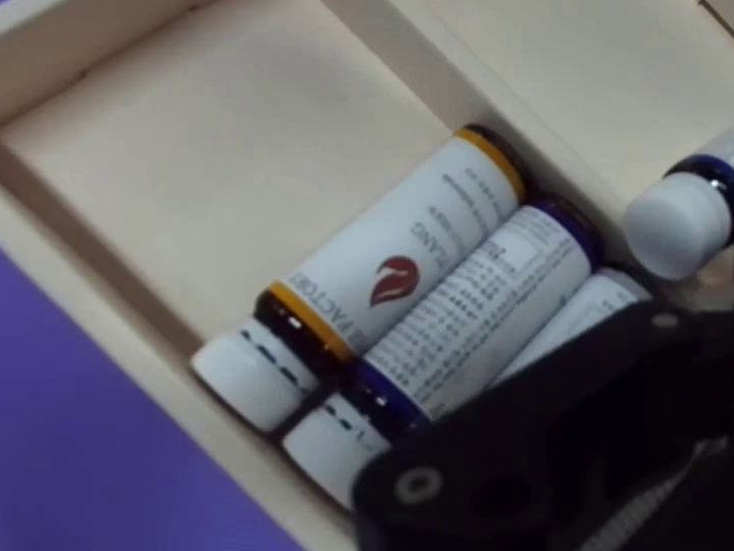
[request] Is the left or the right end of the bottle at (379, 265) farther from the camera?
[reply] Right
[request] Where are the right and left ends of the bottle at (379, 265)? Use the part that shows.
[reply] (510, 148) and (225, 402)
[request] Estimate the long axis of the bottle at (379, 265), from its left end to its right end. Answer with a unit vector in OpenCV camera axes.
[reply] (0.72, -0.68, 0.14)
